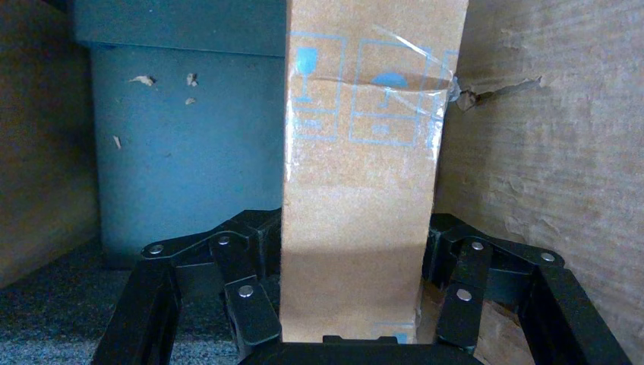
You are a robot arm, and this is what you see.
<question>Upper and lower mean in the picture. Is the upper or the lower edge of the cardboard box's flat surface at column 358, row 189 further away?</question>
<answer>Lower</answer>
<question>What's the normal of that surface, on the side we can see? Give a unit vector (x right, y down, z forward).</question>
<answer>x=0.05, y=0.17, z=-0.98</answer>
